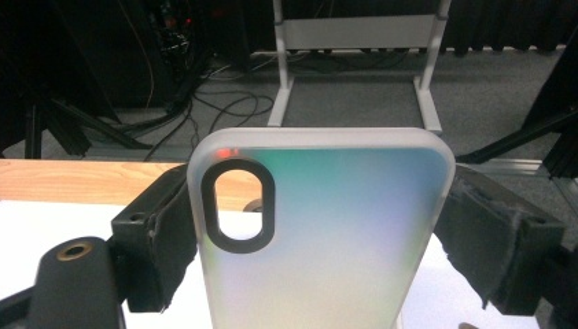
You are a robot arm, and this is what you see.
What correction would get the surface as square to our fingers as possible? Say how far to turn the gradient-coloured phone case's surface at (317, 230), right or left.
turn it left by 3 degrees
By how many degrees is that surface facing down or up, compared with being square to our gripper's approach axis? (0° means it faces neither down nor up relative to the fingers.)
down by 10 degrees
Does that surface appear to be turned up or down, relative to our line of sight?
down
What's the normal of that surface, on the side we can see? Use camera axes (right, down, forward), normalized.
x=0.06, y=0.47, z=-0.88
